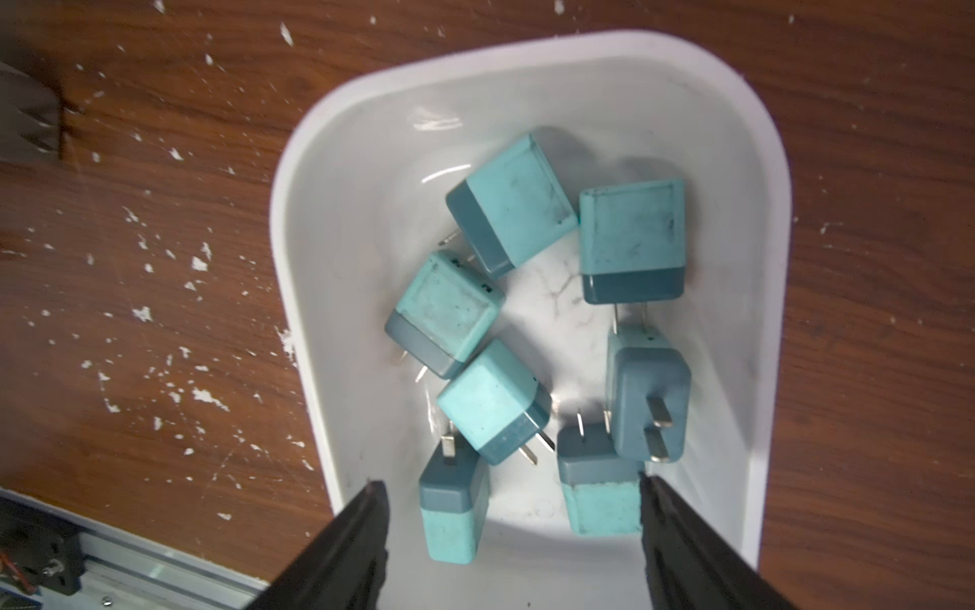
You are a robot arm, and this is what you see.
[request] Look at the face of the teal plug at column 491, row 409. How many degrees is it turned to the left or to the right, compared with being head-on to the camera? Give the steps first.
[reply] Normal (right, down, forward): x=-0.15, y=0.22, z=-0.96
Result: left by 9°
